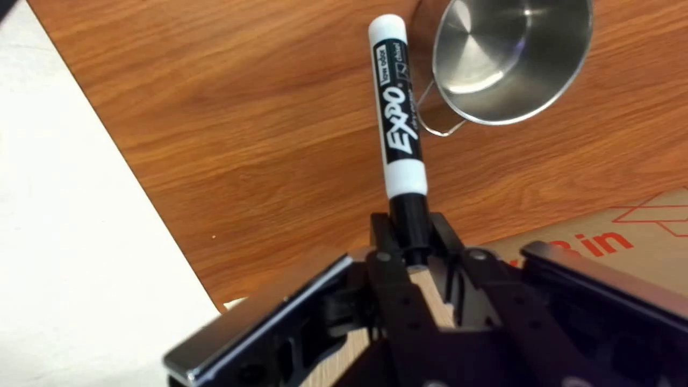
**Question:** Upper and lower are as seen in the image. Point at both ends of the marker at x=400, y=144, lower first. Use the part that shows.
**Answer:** x=415, y=265 and x=384, y=14

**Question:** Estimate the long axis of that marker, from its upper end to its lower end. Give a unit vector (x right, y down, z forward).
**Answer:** x=0.06, y=0.94, z=-0.35

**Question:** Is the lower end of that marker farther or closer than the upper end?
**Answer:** Closer.

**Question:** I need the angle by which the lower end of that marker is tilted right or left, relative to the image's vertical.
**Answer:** Right by 7 deg.

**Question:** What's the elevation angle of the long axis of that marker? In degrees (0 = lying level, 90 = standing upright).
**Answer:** 48 deg.

